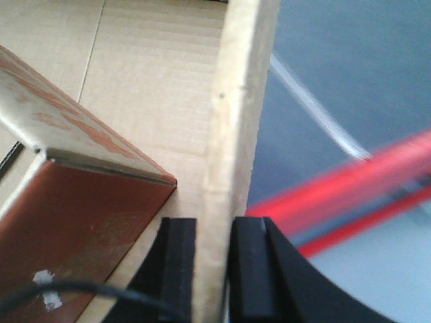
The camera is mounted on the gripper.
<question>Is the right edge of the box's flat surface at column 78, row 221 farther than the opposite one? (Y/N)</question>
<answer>Y</answer>
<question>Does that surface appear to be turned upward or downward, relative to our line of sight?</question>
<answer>Down.</answer>
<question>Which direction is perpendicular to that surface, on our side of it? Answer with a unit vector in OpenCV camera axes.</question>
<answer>[0.80, 0.55, -0.25]</answer>
